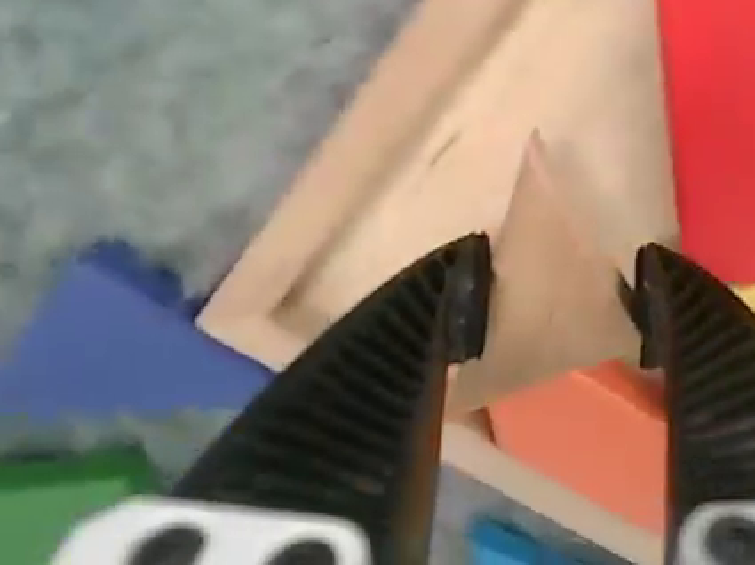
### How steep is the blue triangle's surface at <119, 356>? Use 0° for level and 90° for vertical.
3 degrees.

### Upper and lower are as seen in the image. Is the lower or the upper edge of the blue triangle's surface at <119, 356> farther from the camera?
Lower.

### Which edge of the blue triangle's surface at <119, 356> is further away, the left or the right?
Left.

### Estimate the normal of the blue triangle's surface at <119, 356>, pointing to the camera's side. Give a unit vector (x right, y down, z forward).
x=-0.17, y=0.62, z=-0.77

